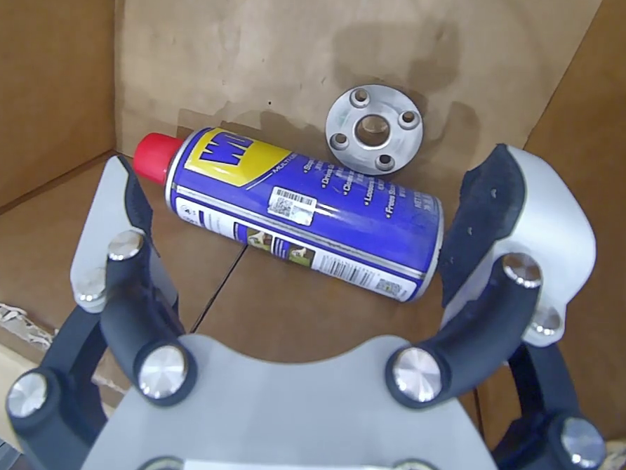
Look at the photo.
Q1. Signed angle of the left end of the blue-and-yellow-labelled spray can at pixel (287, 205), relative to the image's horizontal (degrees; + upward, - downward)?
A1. 21

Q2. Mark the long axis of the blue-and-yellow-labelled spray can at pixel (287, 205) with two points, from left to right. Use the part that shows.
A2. (137, 147) and (437, 261)

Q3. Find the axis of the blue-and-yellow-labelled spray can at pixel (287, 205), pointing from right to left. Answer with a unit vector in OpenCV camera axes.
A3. (-0.94, -0.35, 0.05)

